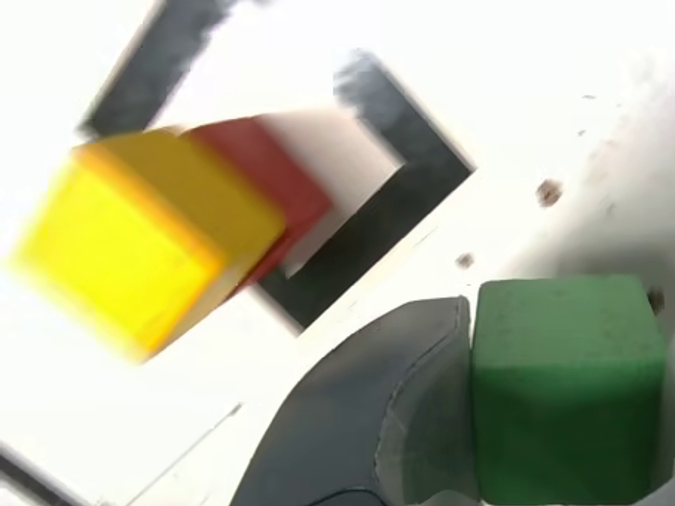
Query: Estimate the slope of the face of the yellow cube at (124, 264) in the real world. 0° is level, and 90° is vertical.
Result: 5°
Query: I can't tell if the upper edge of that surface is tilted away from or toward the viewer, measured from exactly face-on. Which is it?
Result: Toward
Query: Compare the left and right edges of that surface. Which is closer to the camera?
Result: Right
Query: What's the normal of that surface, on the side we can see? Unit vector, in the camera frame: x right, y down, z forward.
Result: (-0.24, 0.30, -0.92)
